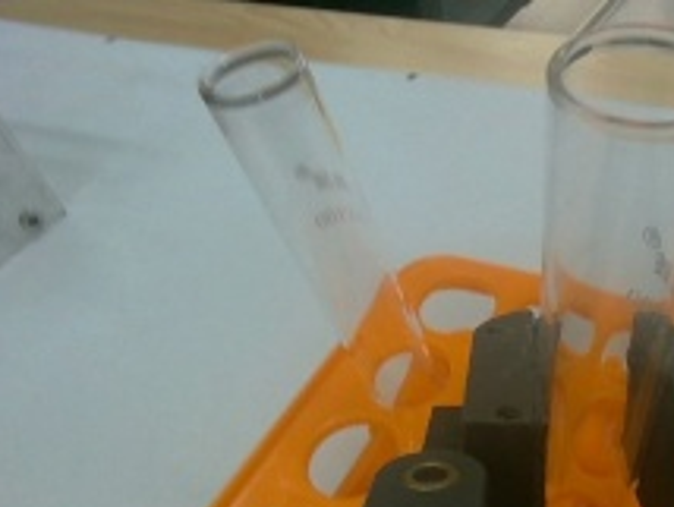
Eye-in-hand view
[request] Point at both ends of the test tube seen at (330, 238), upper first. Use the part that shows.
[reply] (236, 52) and (412, 399)
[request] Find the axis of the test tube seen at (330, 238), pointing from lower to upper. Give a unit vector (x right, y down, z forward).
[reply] x=-0.32, y=-0.68, z=-0.66
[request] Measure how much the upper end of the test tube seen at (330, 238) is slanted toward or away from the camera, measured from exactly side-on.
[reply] 43° toward.
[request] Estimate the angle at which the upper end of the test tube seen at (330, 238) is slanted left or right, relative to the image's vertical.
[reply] 27° left.
